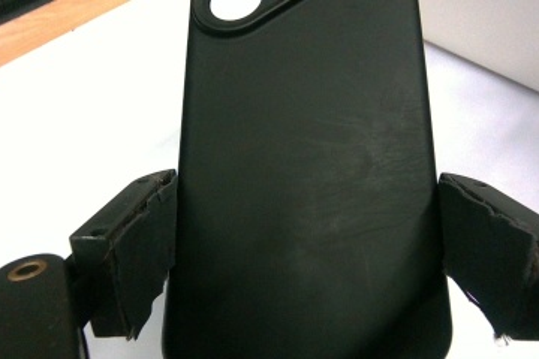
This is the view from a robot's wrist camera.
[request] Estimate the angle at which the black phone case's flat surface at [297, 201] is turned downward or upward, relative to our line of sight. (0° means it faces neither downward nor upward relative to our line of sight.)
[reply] 7° up.
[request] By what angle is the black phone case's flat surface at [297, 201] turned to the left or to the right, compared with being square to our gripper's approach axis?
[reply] 3° left.
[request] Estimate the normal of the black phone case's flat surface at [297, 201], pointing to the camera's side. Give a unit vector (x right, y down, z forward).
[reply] (-0.07, -0.18, -0.98)
